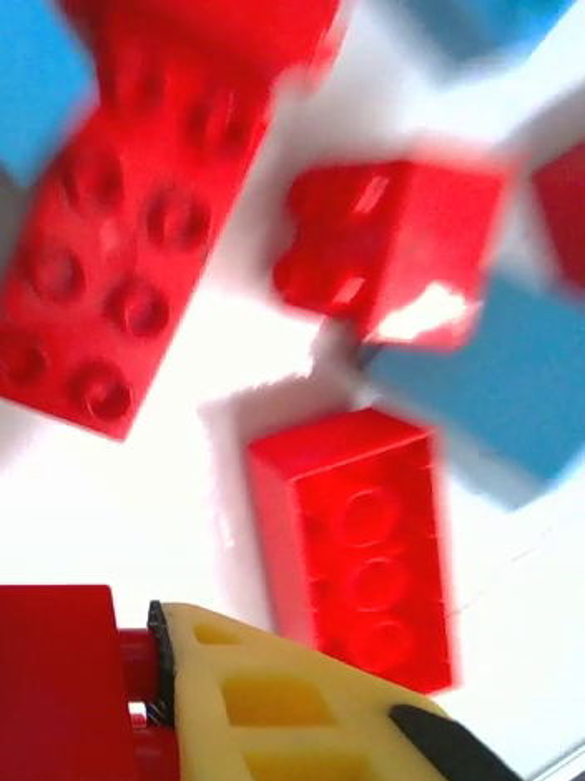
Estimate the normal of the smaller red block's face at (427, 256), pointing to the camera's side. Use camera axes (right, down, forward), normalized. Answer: x=0.46, y=0.26, z=-0.85
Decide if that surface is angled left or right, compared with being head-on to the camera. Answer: Right
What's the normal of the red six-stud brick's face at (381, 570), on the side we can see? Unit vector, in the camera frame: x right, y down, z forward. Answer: x=0.42, y=0.26, z=-0.87
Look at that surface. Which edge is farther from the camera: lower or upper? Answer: The lower edge
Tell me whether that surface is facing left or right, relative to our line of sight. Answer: Right
